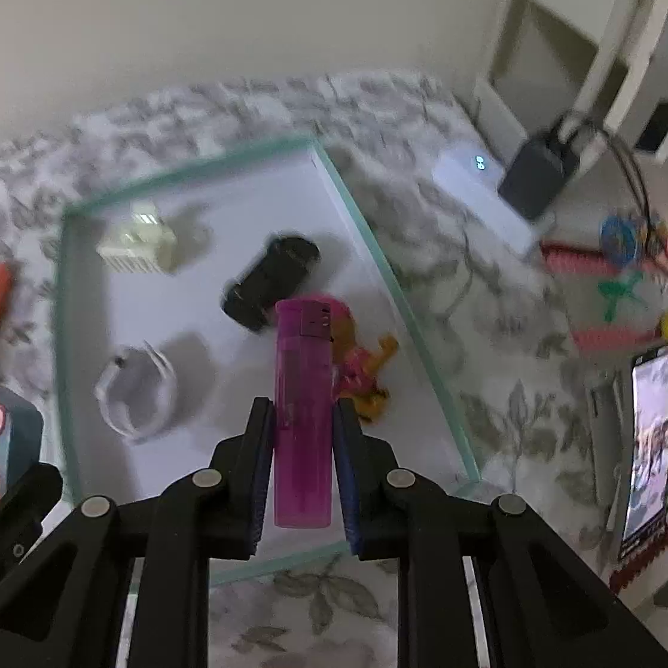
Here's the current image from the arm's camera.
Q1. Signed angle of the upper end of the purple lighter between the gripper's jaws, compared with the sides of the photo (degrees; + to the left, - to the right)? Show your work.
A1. Ends: upper (305, 298); lower (304, 527)
Result: 0

